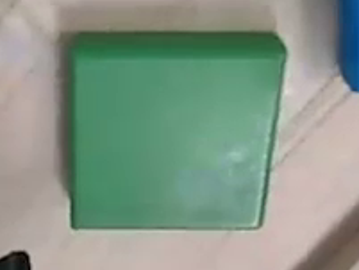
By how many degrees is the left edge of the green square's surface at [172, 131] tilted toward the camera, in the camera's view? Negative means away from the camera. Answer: 4
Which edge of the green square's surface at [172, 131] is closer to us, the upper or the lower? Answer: the upper edge
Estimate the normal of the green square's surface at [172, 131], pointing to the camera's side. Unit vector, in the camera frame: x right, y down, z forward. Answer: x=0.07, y=0.49, z=-0.87
